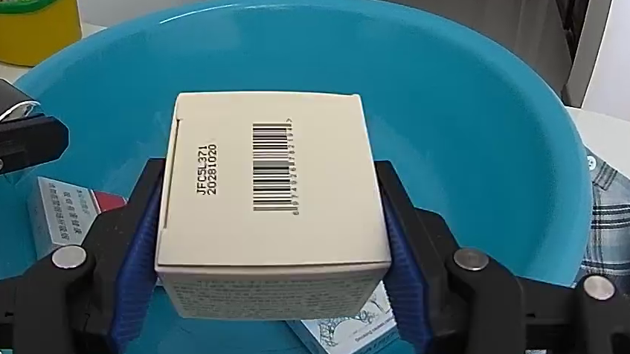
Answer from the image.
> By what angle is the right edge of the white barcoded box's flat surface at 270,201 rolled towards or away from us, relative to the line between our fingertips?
Away by 1°
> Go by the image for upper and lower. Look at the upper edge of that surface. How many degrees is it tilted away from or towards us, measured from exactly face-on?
Away by 29°
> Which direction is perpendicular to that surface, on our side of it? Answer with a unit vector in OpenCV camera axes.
(0.11, -0.53, -0.84)
